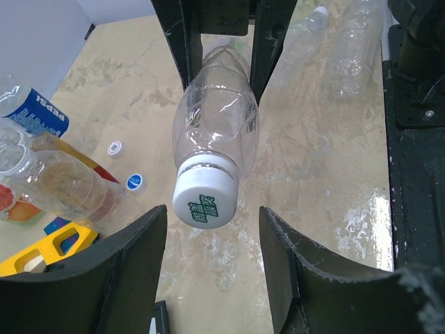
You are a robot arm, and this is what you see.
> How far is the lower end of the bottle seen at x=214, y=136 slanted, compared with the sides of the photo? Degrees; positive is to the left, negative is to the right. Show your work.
Ends: lower x=200, y=228; upper x=230, y=38
Result: 9
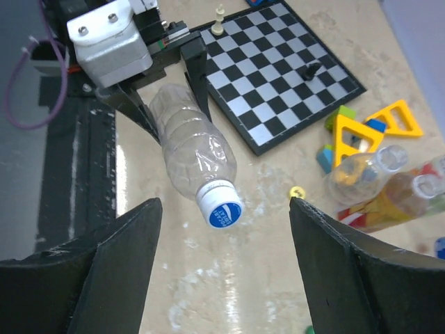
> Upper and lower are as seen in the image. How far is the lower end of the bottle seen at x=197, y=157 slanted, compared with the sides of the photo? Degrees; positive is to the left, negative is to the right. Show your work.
Ends: lower x=229, y=225; upper x=163, y=85
Result: -25
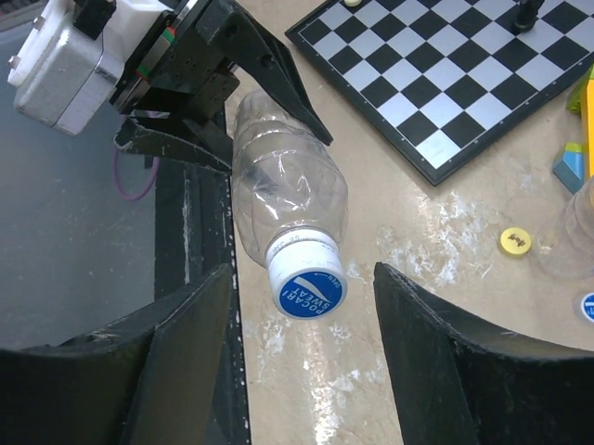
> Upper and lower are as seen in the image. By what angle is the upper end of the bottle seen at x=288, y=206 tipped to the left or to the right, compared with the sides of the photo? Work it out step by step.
Ends: upper x=258, y=89; lower x=316, y=317
Result: Left by 14 degrees
